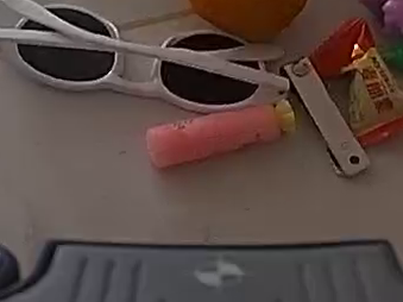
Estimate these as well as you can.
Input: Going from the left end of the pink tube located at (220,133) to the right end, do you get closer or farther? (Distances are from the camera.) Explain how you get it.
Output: Ends: right (294,113); left (147,151)
Axis, left to right (right, down, forward): (0.93, -0.24, 0.27)
Result: farther
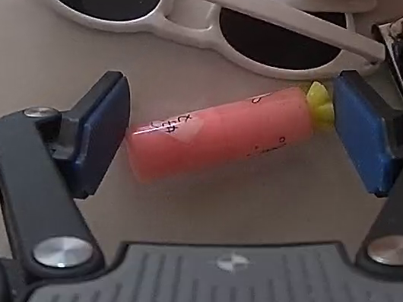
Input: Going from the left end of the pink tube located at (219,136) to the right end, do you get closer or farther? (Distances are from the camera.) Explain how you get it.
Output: Ends: right (310,110); left (128,158)
Axis, left to right (right, down, forward): (0.96, -0.26, 0.11)
Result: farther
